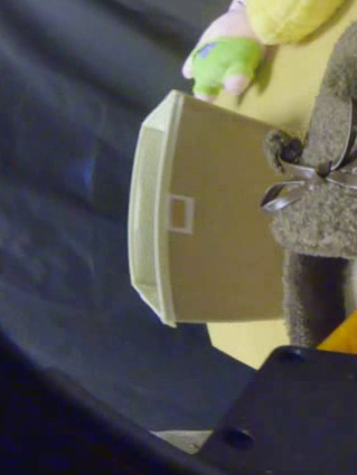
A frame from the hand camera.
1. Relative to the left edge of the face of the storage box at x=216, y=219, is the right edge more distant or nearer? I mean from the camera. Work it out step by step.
Normal (right, down, forward): [0.31, 0.09, -0.95]
Result: More distant
